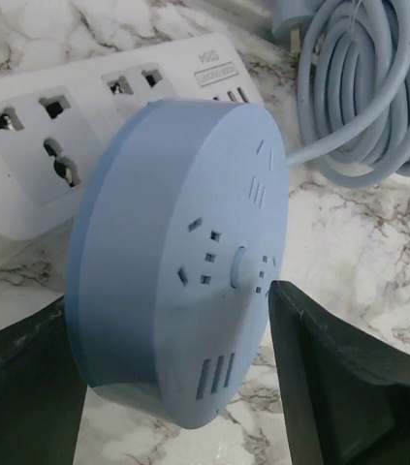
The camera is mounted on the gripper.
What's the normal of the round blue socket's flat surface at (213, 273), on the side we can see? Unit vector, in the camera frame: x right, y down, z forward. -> x=0.87, y=0.13, z=-0.48
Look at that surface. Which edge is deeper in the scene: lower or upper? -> lower
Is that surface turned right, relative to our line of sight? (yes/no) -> yes
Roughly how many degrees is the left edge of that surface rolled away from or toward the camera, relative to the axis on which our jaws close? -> 60° toward
